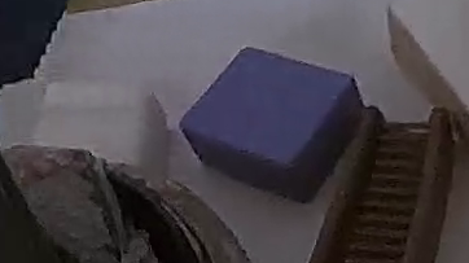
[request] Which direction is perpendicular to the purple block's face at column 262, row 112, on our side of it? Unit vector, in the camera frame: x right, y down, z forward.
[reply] x=-0.32, y=-0.58, z=-0.75
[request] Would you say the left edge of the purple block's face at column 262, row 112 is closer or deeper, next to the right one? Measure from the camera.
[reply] Deeper
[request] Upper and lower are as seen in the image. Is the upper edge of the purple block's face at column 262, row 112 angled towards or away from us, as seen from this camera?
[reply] Away
